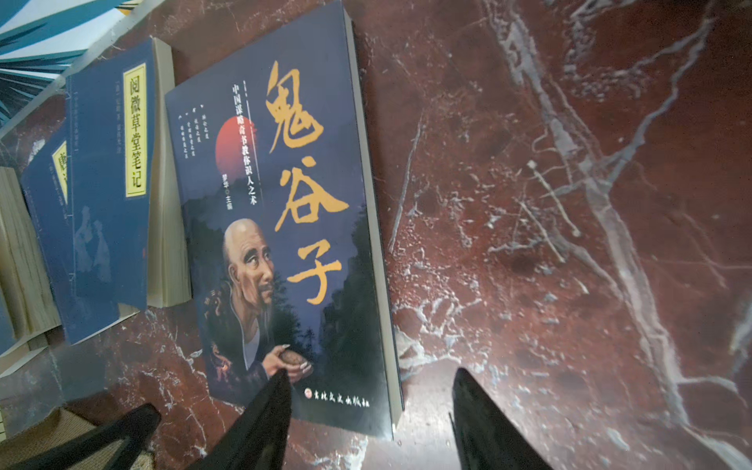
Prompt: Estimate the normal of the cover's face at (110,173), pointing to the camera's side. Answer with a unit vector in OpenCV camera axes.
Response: (-0.34, 0.02, -0.94)

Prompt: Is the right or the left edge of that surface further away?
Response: The left edge

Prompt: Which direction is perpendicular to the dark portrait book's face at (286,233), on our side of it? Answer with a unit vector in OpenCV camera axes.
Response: (-0.38, 0.09, -0.92)

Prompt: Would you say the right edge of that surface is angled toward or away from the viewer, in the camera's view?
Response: Toward the viewer

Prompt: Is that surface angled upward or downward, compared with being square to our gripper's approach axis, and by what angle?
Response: 21 deg upward

